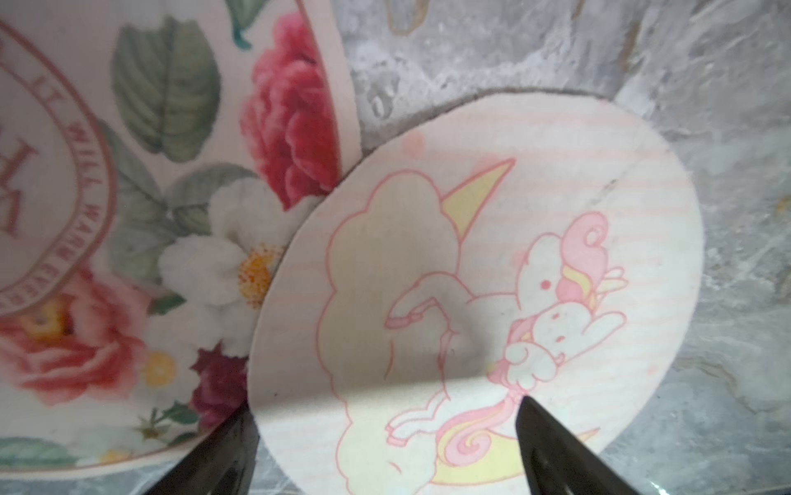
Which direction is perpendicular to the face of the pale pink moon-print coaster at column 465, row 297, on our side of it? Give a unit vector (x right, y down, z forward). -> [0.20, 0.36, -0.91]
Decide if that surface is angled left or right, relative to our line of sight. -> right
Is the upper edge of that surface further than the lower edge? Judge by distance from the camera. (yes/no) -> no
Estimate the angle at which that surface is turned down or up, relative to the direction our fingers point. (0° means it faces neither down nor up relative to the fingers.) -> 5 degrees up
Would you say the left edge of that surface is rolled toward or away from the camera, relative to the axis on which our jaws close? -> toward the camera
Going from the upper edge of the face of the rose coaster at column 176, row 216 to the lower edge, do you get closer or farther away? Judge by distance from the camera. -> farther away
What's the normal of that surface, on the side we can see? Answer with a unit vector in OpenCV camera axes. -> [0.21, 0.35, -0.91]
